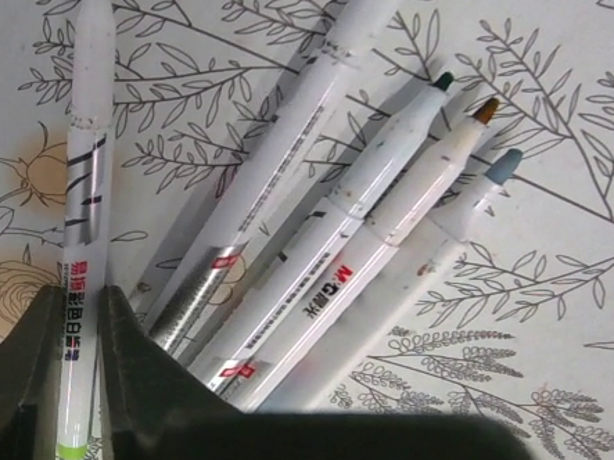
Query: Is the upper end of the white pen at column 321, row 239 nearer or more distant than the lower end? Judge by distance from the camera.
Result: Nearer.
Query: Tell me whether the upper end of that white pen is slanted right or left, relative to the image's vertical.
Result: Right.
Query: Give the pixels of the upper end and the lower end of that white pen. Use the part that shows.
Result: column 450, row 74 and column 205, row 385
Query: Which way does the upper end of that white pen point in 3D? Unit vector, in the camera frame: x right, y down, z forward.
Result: x=0.56, y=-0.78, z=-0.28
